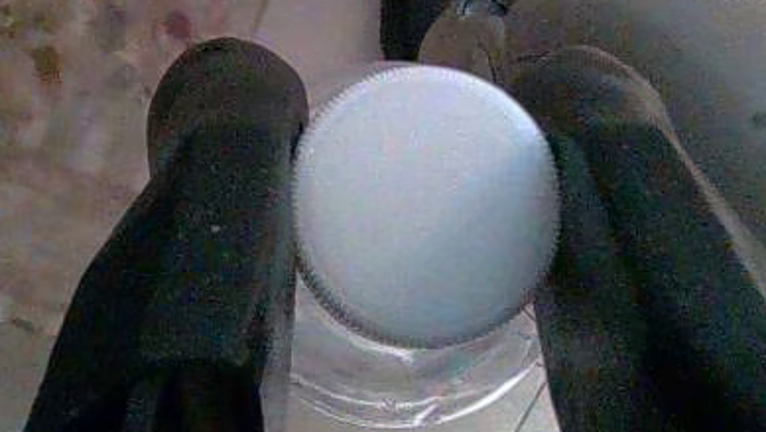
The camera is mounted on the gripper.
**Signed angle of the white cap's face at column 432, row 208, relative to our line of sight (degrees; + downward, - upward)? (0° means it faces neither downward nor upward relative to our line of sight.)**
2

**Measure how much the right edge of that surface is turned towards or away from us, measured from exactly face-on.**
5° away

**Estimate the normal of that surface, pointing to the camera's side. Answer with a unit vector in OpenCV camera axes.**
x=0.03, y=0.04, z=-1.00

